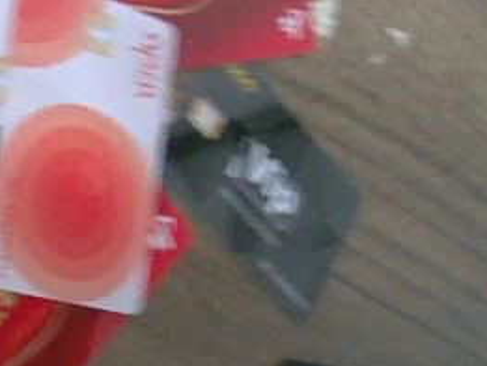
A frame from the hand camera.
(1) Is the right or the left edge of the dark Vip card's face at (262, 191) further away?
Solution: Right.
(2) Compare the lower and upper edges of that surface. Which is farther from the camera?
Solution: Upper.
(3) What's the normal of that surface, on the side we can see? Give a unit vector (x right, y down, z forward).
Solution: x=0.75, y=-0.12, z=-0.65
